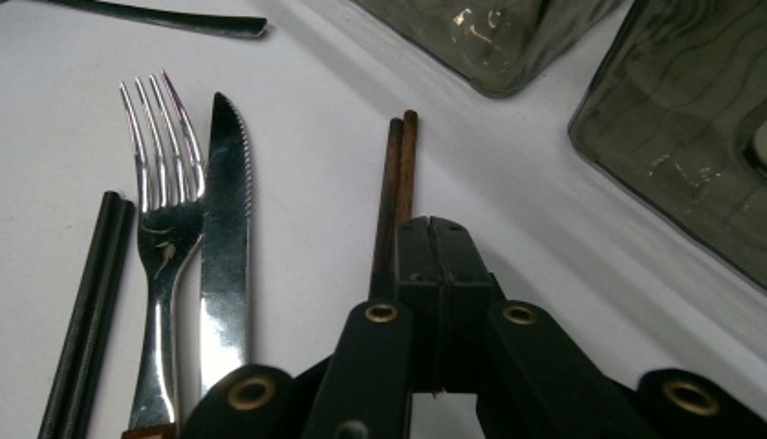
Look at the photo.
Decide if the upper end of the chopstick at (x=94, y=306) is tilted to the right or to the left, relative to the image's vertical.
Right.
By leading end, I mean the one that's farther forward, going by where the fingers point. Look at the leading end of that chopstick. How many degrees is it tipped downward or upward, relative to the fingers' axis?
48° up.
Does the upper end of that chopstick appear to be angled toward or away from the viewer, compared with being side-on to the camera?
Away.
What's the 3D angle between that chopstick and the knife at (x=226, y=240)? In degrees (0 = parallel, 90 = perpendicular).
5°.
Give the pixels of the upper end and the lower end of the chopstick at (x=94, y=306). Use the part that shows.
(x=121, y=194) and (x=61, y=438)
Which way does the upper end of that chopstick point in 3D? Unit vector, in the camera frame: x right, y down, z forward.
[-0.06, -0.91, 0.41]
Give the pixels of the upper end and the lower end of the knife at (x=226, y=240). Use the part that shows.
(x=231, y=95) and (x=221, y=391)
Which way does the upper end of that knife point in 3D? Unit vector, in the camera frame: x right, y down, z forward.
[-0.14, -0.89, 0.43]
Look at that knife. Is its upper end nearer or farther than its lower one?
Farther.
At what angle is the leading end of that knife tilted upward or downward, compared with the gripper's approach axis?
46° up.
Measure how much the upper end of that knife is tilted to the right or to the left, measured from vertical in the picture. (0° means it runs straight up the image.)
2° right.
